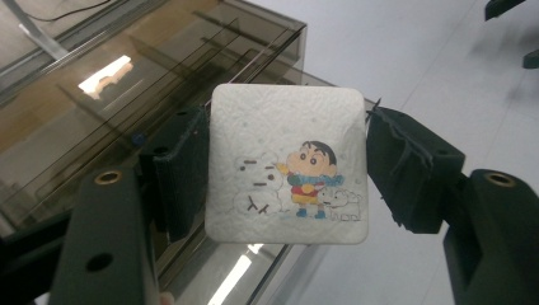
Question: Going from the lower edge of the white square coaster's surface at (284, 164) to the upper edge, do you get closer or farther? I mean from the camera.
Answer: Farther.

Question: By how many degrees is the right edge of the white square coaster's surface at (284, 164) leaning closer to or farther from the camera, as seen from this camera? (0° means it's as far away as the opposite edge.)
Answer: Farther from the camera by 6 degrees.

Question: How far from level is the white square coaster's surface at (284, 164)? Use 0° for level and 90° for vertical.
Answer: 21 degrees.

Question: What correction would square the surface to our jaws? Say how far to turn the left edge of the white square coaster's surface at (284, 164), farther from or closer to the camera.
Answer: Turn it farther from the camera by 3 degrees.

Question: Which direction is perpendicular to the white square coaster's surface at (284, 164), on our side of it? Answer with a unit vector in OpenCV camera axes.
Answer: x=0.05, y=-0.18, z=-0.98

